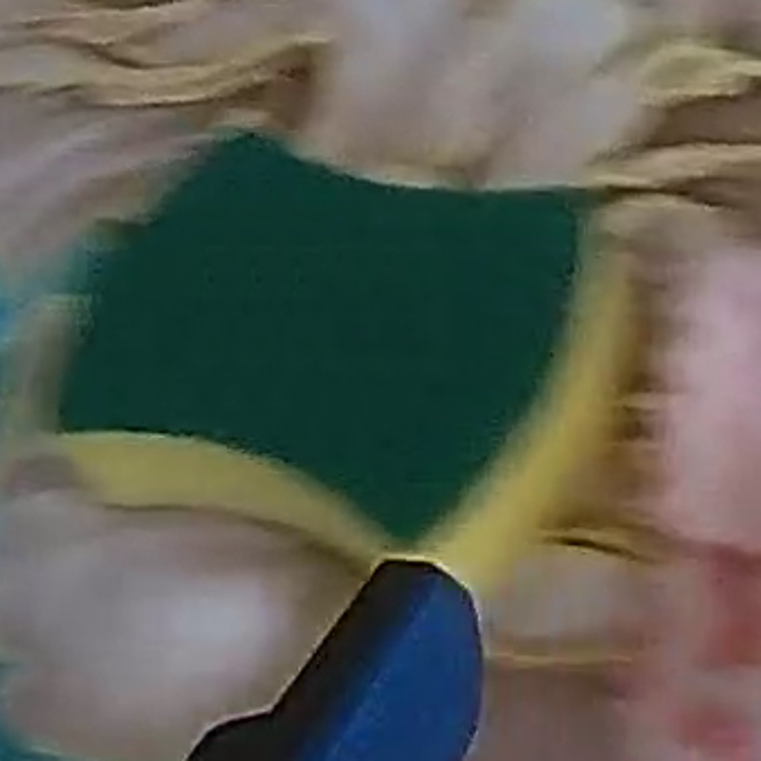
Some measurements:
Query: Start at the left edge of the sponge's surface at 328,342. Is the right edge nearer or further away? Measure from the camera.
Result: Nearer
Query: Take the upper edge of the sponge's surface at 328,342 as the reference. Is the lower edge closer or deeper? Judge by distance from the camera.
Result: Closer
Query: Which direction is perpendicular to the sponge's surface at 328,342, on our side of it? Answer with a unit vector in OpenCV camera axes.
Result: x=-0.32, y=-0.53, z=-0.78
